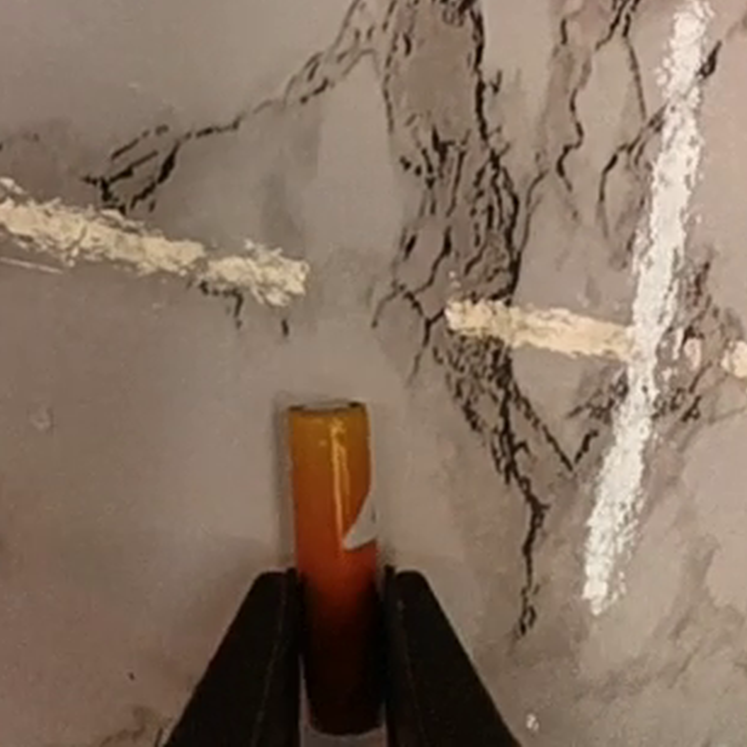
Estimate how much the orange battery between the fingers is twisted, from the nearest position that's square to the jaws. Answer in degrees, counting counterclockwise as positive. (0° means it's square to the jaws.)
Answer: 4
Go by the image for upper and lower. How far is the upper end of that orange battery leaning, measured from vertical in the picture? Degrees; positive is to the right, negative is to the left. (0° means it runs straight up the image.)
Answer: -5
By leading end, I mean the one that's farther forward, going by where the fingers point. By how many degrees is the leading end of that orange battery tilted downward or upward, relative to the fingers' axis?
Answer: 58 degrees upward.
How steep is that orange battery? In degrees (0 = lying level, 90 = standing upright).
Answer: 0 degrees.
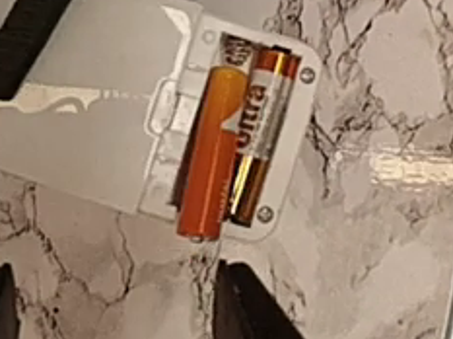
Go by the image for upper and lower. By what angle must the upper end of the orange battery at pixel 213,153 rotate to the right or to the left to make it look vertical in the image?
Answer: Turn it 11 degrees to the left.
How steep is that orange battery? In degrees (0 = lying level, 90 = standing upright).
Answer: 11 degrees.
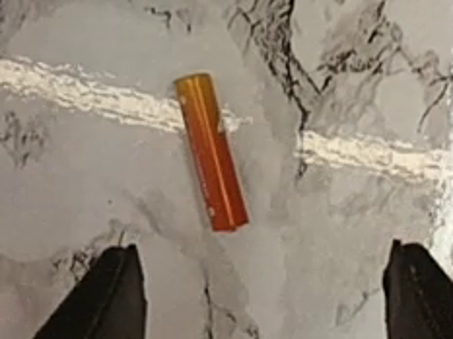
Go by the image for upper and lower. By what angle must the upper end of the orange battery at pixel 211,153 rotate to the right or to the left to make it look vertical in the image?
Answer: Turn it 16 degrees to the right.
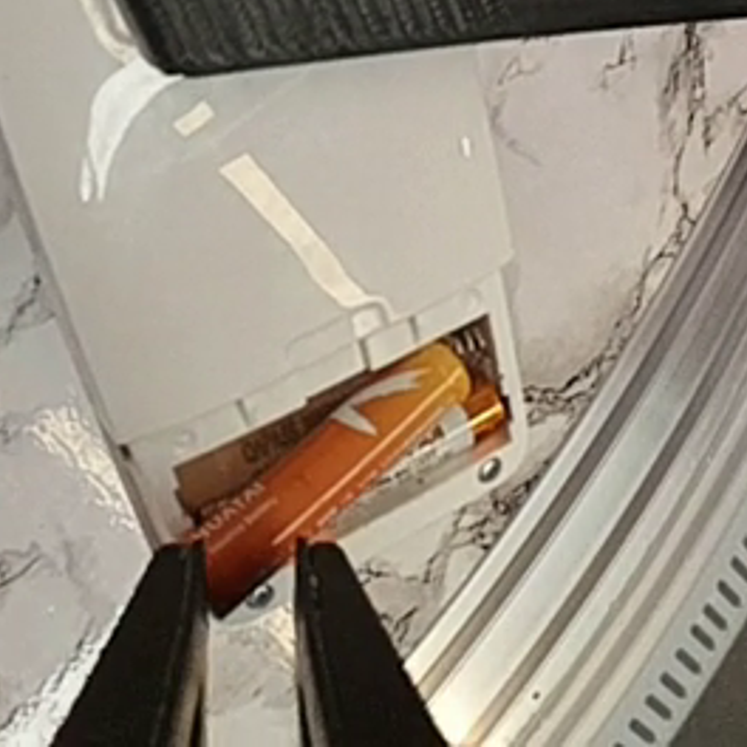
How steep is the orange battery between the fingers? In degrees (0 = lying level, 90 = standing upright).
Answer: 1 degree.
